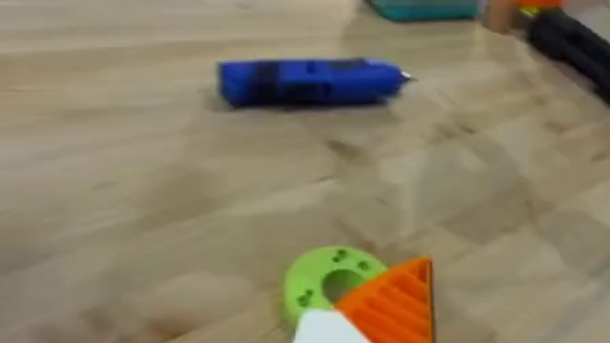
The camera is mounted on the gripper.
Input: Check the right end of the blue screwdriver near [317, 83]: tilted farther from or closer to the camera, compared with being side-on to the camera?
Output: Farther
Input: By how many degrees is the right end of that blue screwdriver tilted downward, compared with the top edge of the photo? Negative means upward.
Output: -1
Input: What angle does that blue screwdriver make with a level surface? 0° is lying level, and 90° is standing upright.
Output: 2 deg
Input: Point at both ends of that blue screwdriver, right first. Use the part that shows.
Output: [409, 81] and [218, 85]
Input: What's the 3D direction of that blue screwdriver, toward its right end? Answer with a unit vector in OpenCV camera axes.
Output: (0.94, -0.13, 0.32)
